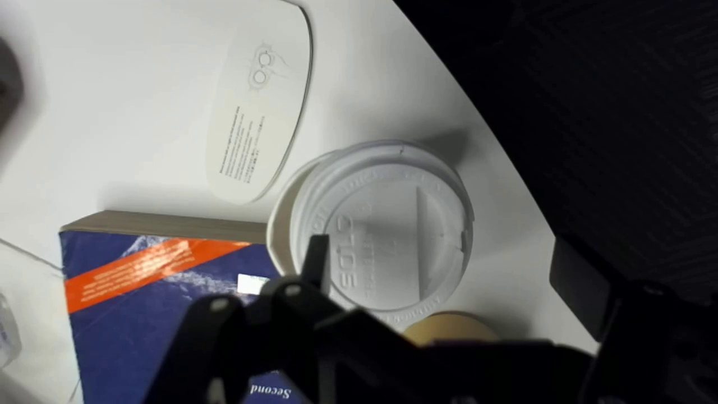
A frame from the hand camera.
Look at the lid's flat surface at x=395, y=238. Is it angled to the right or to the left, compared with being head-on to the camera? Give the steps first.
Normal (right, down, forward): (0.17, 0.19, -0.97)
Result: Right
